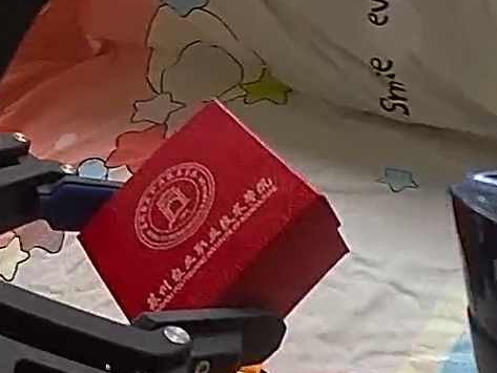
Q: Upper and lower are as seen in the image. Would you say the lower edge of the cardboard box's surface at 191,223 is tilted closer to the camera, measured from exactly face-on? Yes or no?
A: yes
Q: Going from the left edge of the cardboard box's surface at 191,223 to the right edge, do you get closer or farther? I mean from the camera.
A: closer
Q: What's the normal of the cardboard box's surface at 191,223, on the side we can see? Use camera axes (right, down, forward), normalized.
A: [-0.42, -0.53, -0.73]
